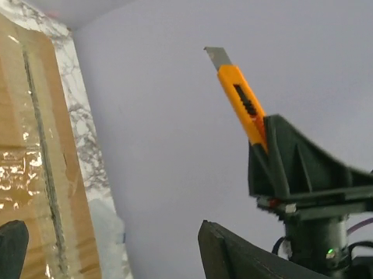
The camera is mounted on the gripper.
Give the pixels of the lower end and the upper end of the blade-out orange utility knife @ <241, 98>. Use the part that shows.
<267, 152> and <213, 42>
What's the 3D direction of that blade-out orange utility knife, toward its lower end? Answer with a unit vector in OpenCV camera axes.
[0.37, 0.86, -0.35]
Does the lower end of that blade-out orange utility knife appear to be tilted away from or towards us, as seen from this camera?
Towards.
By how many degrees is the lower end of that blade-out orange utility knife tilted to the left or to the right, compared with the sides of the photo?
26° right.
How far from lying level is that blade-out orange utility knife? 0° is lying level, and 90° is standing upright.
14°.
